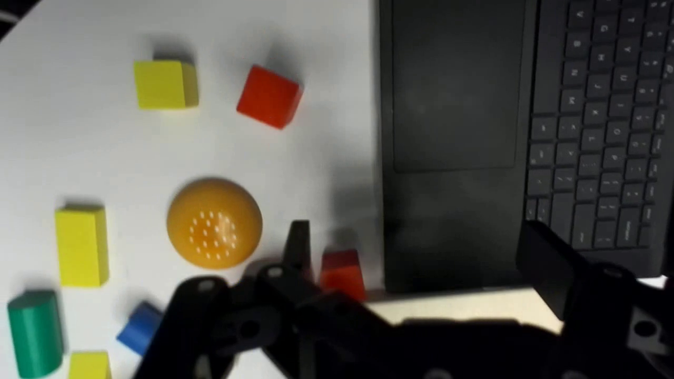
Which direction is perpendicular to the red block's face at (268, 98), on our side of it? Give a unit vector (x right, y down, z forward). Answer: x=0.05, y=0.19, z=-0.98
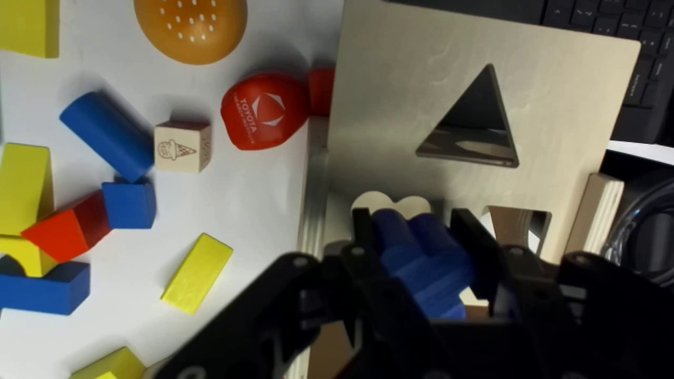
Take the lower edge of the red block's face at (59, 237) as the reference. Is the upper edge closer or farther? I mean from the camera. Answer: Closer.
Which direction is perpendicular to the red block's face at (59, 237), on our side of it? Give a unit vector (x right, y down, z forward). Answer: x=0.11, y=0.31, z=-0.95
